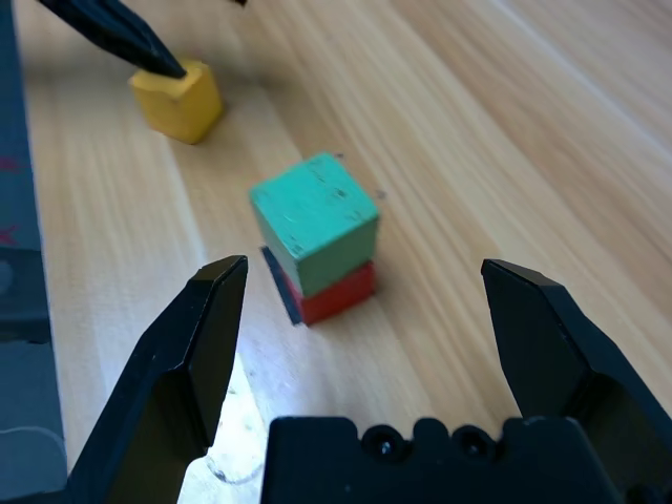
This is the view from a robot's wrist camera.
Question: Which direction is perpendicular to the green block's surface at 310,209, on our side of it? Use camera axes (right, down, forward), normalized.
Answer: x=-0.03, y=-0.51, z=-0.86

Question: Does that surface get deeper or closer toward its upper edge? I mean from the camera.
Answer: deeper

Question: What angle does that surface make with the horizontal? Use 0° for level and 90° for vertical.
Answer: 3 degrees

